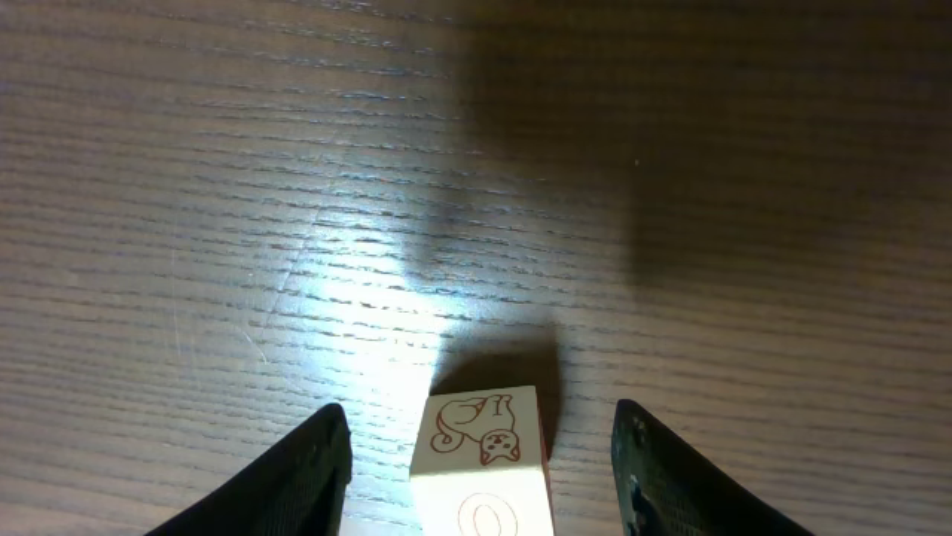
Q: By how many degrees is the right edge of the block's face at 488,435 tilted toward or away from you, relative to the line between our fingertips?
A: 9 deg toward
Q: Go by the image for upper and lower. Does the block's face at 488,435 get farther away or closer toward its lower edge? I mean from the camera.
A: Closer
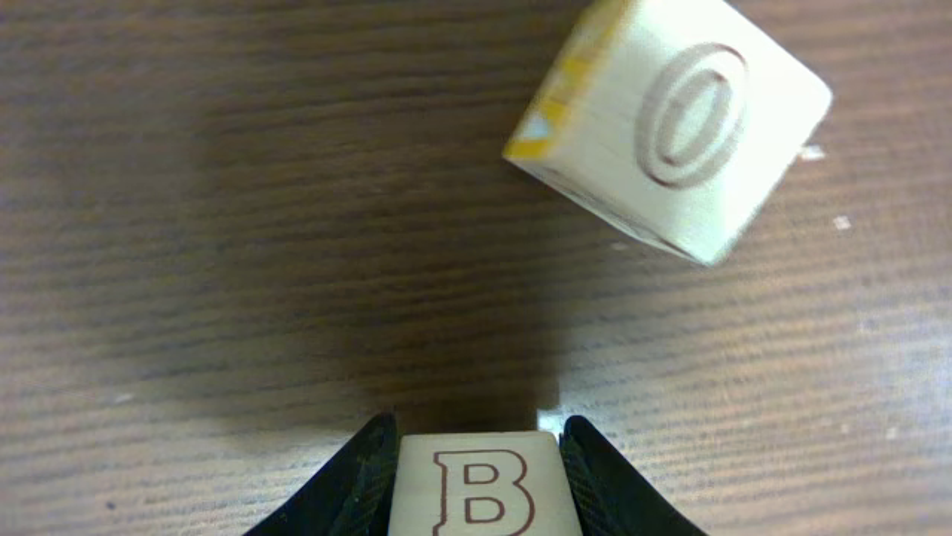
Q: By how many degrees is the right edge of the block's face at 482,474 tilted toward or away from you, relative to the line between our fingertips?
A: 0 deg
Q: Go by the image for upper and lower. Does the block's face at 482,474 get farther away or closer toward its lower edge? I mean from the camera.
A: Closer
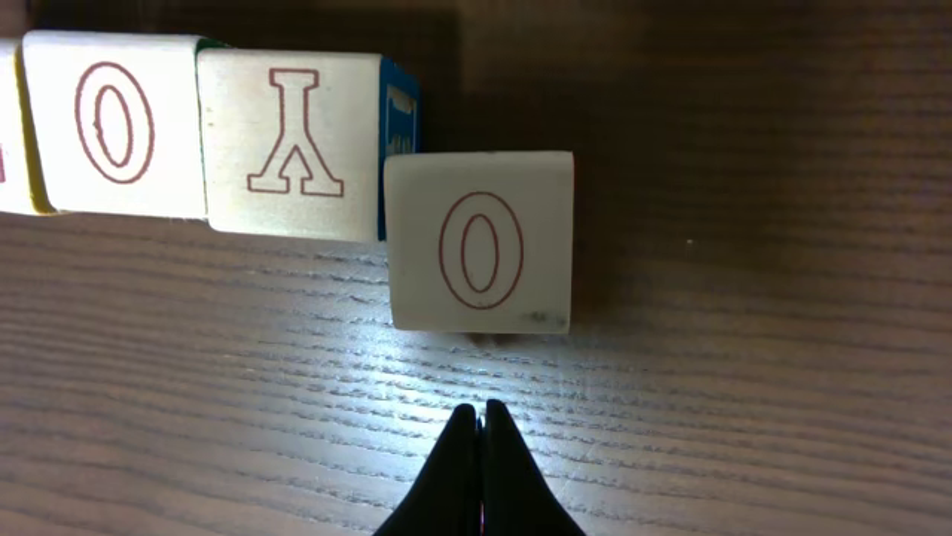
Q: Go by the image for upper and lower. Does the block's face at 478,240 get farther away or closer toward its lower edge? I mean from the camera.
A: Farther away
